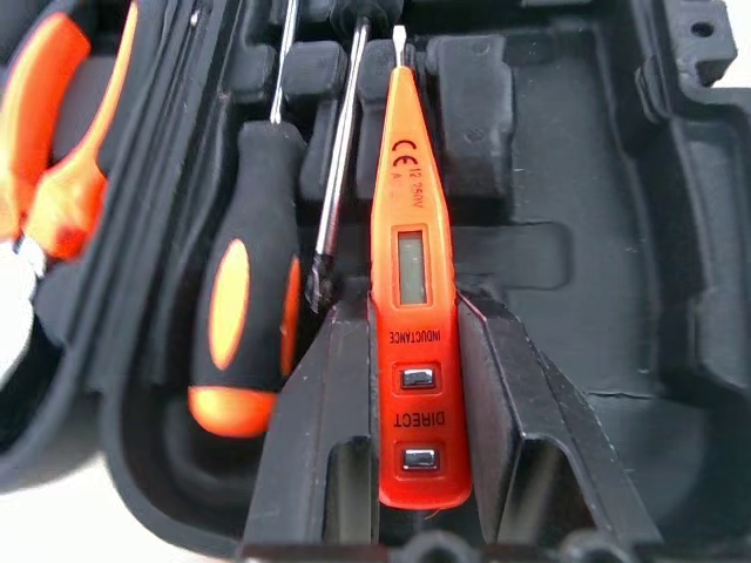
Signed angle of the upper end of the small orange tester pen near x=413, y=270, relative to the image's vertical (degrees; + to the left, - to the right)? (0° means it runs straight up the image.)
3

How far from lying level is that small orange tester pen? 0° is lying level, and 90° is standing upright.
1 degree

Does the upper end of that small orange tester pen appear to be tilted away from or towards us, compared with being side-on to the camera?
Away

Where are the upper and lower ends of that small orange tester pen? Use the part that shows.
x=401, y=26 and x=424, y=509

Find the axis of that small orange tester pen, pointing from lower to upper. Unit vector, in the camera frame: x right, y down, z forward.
[-0.01, -0.93, 0.37]

